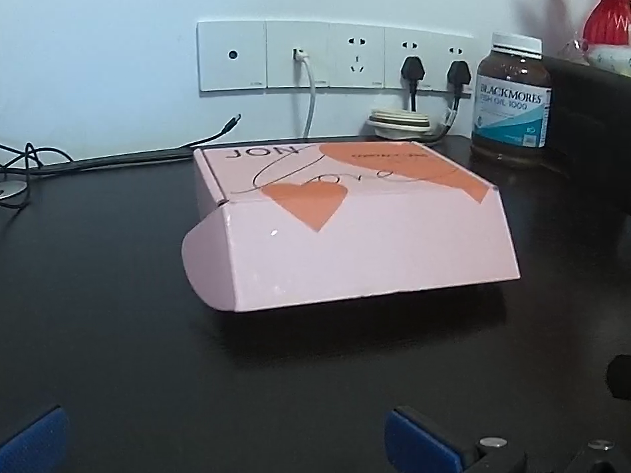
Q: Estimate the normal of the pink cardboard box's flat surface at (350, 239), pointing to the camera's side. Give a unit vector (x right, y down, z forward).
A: [0.26, -0.33, -0.91]
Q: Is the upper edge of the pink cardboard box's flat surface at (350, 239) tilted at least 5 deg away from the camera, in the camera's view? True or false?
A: True.
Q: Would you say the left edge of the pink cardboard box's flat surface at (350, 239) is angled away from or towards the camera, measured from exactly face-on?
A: Towards.
